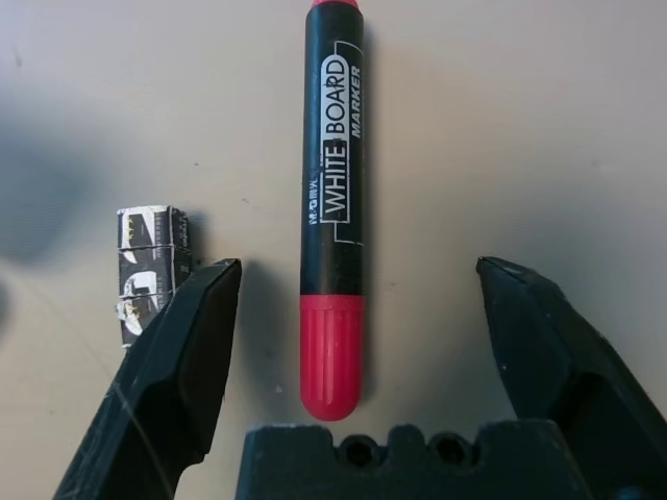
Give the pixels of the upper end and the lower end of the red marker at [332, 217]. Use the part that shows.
[334, 0] and [329, 420]
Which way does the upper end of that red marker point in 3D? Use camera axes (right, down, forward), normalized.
[0.01, -0.99, 0.16]
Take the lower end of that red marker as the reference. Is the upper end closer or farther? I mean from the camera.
farther
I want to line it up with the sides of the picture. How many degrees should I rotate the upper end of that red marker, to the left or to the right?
turn it 1 deg left
